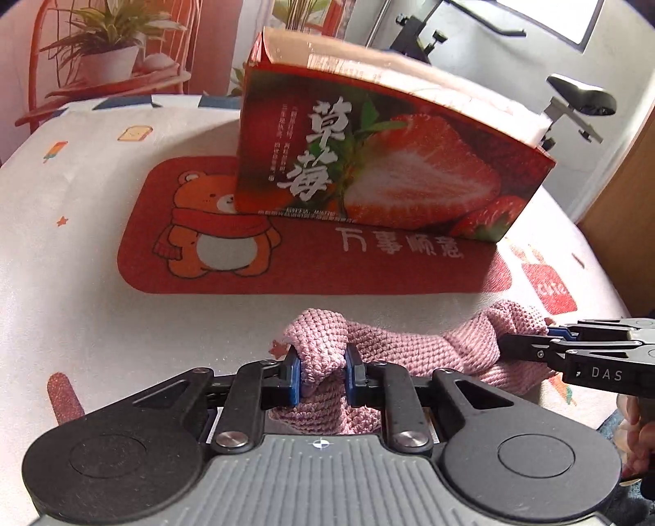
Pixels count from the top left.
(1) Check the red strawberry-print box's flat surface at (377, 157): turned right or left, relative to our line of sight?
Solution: Right.
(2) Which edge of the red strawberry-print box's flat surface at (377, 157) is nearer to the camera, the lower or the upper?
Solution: Upper.
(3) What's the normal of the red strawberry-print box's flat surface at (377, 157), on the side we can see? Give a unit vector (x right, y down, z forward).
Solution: (0.15, 0.75, -0.64)
